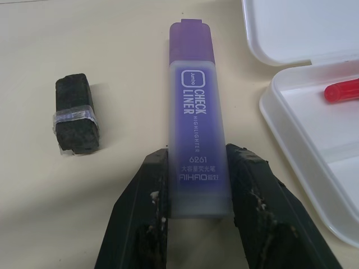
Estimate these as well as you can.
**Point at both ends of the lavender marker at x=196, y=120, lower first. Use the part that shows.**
x=200, y=217 and x=191, y=19

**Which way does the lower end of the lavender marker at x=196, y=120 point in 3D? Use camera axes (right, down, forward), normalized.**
x=0.00, y=0.85, z=-0.52

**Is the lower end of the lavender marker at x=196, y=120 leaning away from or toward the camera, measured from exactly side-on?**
toward

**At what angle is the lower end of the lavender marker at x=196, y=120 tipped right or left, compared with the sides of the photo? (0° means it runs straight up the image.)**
3° right

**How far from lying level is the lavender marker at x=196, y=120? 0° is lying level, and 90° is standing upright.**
1°

